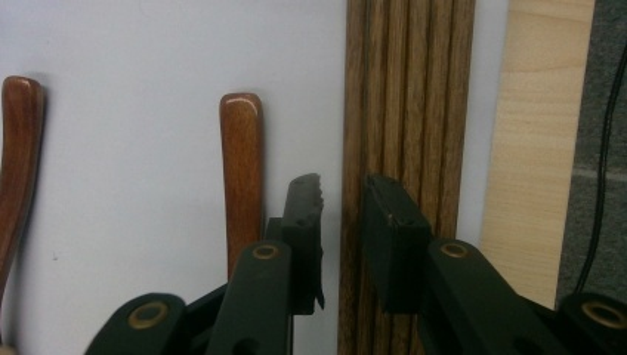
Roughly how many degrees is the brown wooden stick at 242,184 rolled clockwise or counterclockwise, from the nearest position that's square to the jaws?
0°
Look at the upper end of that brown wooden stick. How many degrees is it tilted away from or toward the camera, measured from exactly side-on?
2° toward
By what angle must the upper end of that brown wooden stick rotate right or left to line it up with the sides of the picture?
0°
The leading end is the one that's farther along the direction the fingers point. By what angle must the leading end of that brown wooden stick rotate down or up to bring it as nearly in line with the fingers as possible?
turn it 73° down
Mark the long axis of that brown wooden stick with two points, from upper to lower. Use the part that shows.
242,93 and 242,276
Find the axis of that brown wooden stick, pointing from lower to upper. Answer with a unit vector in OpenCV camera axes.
(0.00, -1.00, -0.02)
